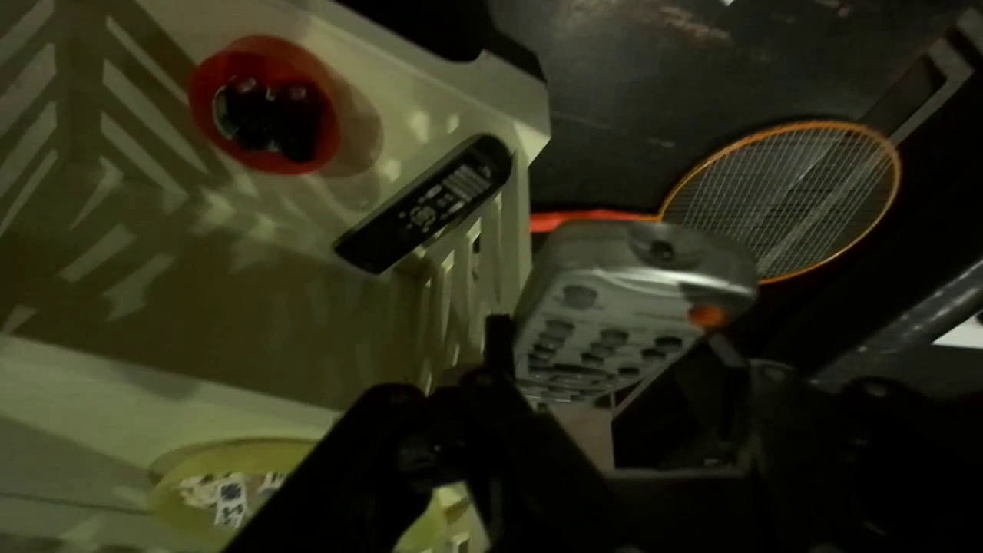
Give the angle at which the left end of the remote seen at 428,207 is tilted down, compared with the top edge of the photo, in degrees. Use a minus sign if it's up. 39
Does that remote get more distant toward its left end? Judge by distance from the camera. Yes
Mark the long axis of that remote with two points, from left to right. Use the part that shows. 351,270 and 505,145
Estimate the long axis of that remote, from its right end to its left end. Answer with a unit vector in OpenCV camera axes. (-0.68, 0.42, 0.61)
